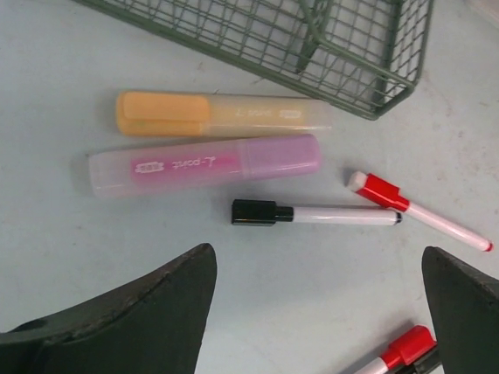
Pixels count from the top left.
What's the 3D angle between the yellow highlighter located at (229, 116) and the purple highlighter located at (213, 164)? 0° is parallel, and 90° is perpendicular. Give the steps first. Ends: right (330, 116); left (116, 116)
Axis, left to right (right, down, forward): (0.97, -0.08, 0.23)
Other ends: right (319, 151); left (91, 179)
Other axis, left to right: (0.98, -0.15, 0.15)
Result: 6 degrees
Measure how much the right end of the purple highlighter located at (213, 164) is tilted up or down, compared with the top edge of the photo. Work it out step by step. Ends: right (319, 151); left (91, 179)
Result: up by 7 degrees
